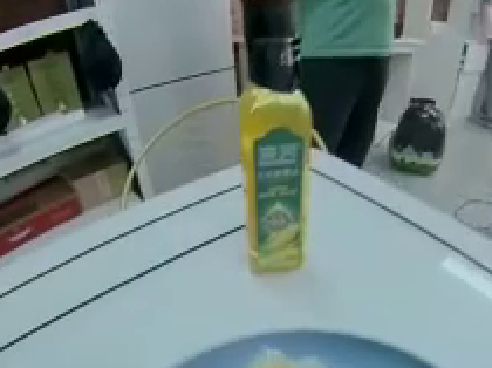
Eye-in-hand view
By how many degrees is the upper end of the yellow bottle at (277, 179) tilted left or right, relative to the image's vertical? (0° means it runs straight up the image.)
Left by 1°
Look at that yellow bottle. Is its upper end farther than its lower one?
No
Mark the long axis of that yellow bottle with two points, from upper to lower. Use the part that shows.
(274, 84) and (278, 270)
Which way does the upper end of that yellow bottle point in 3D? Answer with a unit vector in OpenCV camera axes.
[-0.07, -0.89, -0.45]
